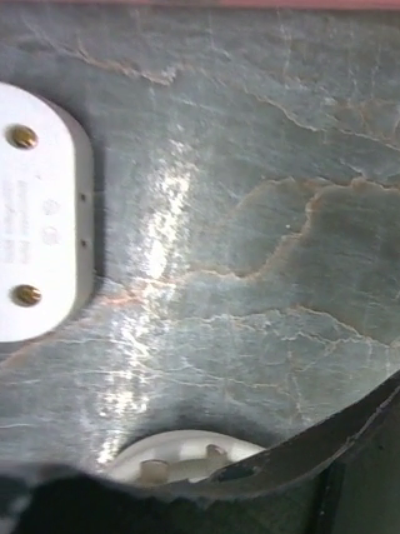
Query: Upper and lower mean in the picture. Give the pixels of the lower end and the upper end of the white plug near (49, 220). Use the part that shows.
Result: (45, 341) and (52, 94)
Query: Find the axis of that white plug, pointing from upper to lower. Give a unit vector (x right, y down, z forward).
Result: (-0.07, 0.99, 0.12)
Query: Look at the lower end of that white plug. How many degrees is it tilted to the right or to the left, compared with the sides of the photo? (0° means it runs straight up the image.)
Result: 2 degrees left.
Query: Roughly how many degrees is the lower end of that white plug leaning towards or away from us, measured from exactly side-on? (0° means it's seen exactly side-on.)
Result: 4 degrees away.
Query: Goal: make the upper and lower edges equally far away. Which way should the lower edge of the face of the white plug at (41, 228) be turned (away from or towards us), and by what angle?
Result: Turn it 4 degrees towards us.
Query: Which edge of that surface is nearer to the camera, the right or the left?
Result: Right.
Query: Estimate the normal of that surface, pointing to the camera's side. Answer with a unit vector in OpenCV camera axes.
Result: (-0.08, 0.12, -0.99)
